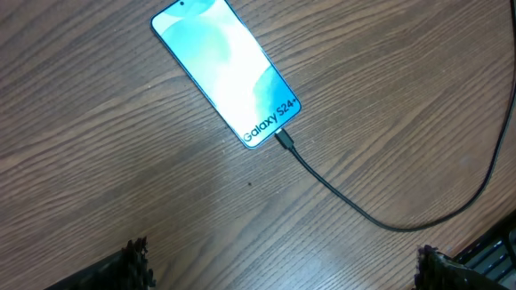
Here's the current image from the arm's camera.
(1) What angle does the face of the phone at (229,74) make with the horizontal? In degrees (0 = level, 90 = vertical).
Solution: 1 degree.
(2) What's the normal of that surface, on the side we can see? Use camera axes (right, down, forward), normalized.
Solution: (0.15, 0.03, -0.99)
